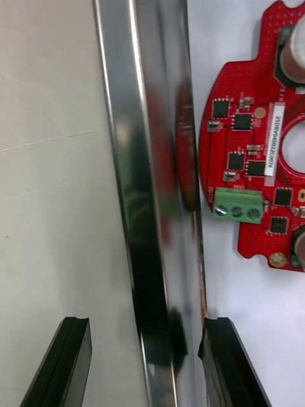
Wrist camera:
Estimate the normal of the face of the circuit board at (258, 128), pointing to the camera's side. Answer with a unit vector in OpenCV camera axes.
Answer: [-0.26, 0.24, -0.94]
